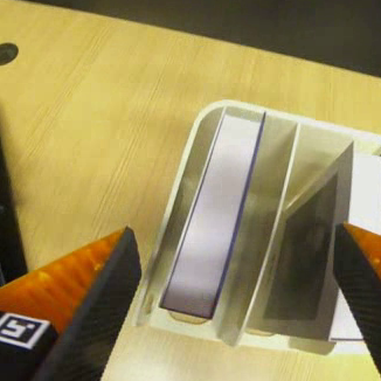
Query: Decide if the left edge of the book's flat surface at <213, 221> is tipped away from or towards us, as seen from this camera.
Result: Towards us.
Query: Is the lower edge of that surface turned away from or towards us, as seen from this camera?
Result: Towards us.
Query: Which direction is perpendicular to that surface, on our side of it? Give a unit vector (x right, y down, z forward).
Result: x=0.09, y=-0.31, z=-0.95
